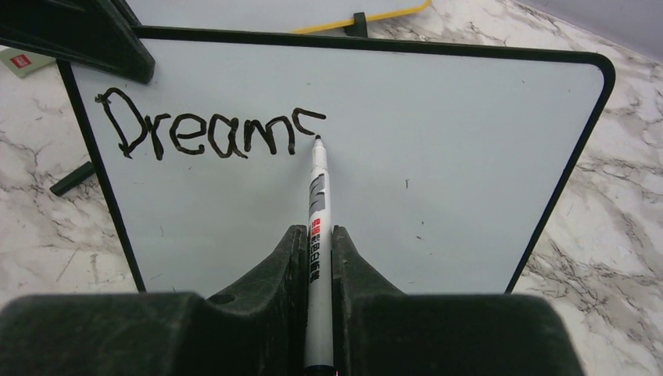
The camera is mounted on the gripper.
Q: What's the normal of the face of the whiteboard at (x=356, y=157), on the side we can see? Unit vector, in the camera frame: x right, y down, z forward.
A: [0.05, 0.53, -0.85]
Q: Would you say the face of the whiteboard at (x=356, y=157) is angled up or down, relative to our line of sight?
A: down
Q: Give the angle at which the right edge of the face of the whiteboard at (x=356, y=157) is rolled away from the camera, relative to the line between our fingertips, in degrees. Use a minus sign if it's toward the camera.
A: 3
